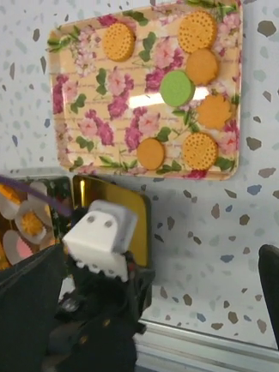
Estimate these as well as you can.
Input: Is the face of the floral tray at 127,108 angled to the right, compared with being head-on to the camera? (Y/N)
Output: N
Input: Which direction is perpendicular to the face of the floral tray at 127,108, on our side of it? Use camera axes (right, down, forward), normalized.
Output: (-0.54, 0.17, -0.83)
